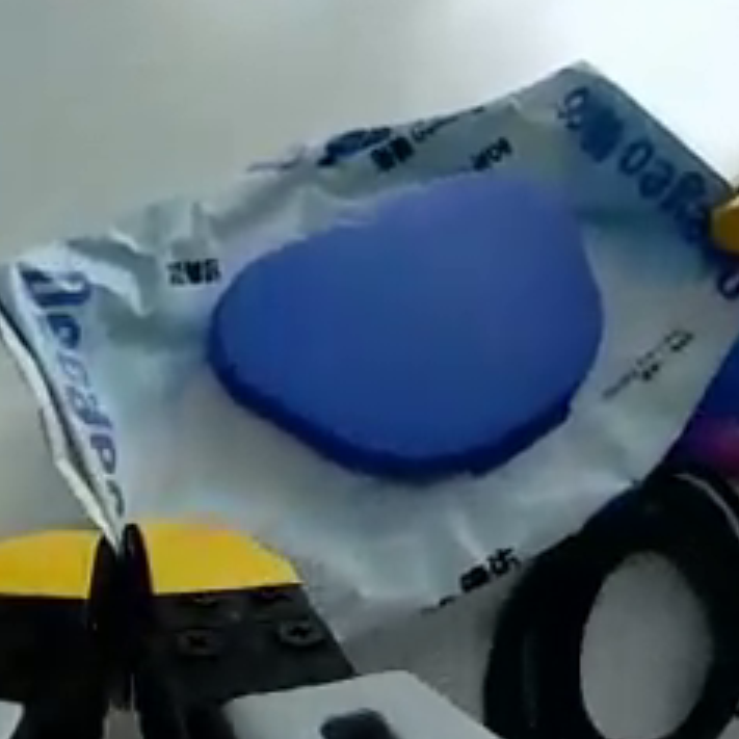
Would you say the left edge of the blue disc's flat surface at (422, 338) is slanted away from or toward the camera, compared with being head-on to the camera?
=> toward
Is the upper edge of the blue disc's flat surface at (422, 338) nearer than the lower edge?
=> no
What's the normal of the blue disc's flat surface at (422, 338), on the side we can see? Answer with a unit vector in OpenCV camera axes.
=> [0.22, -0.48, -0.85]
